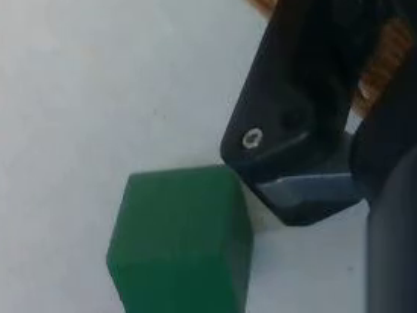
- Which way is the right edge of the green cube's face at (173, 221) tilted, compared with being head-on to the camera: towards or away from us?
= Towards
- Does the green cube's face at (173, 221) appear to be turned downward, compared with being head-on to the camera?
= No
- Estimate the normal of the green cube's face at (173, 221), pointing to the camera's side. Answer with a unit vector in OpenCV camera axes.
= (-0.19, -0.69, -0.70)
